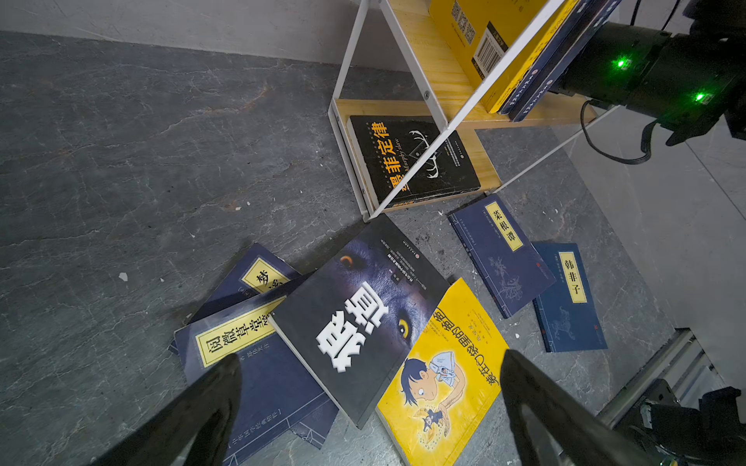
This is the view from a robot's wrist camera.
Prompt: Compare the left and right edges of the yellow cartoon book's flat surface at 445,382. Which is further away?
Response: right

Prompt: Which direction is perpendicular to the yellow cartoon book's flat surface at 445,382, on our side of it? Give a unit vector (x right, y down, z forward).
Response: [0.37, -0.37, -0.85]

